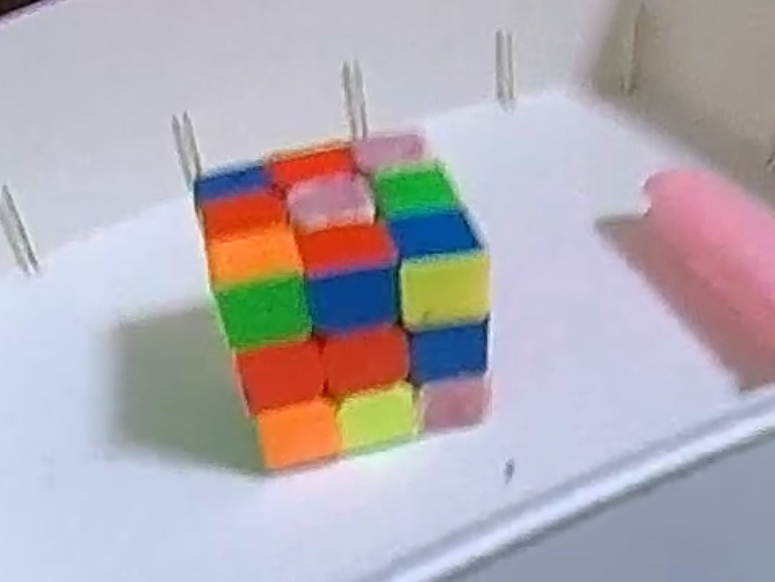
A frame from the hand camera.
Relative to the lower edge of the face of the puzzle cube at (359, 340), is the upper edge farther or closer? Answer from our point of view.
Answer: Closer.
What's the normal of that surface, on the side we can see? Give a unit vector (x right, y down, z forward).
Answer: (0.18, 0.56, -0.81)
